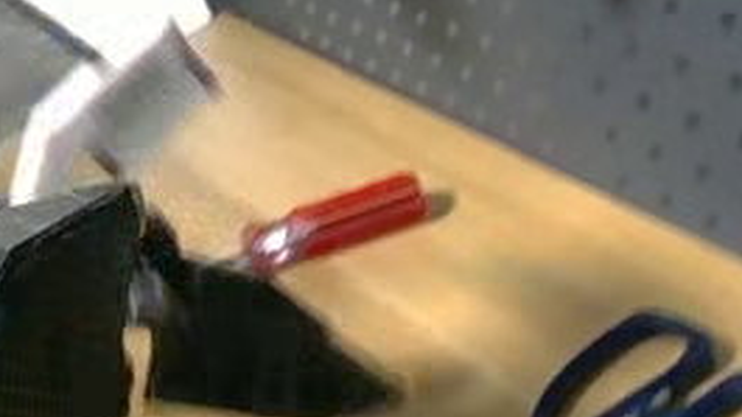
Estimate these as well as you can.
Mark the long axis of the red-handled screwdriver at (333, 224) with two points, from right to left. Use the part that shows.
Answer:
(427, 189) and (238, 259)
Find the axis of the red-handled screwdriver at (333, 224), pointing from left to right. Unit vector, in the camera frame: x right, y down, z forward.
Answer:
(0.94, -0.35, -0.05)
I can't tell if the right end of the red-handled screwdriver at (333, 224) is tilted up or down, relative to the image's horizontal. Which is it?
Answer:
Up
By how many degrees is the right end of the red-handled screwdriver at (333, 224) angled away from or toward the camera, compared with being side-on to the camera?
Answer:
5° toward the camera
